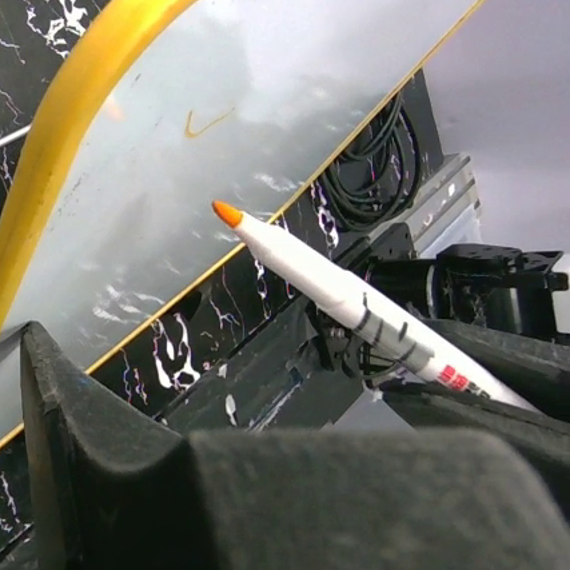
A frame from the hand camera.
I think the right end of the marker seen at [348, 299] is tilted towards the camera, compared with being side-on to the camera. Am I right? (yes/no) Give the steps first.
Ends: right [527, 420]; left [211, 205]
Axis, left to right (right, down, forward): [0.65, 0.48, 0.59]
Result: no
